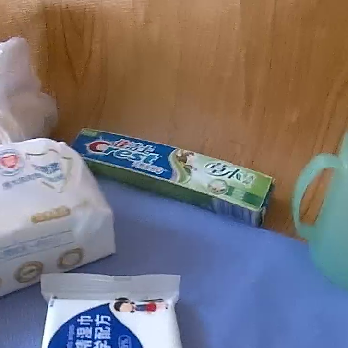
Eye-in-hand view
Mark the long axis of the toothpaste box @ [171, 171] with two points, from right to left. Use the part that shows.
[267, 207] and [73, 142]

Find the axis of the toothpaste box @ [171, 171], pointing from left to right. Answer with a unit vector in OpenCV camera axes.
x=0.88, y=0.29, z=-0.38

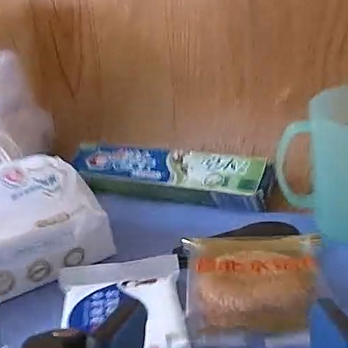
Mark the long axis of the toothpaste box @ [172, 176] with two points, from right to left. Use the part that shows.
[272, 189] and [72, 163]

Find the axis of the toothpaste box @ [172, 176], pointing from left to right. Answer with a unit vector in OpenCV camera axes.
x=0.88, y=0.11, z=-0.45

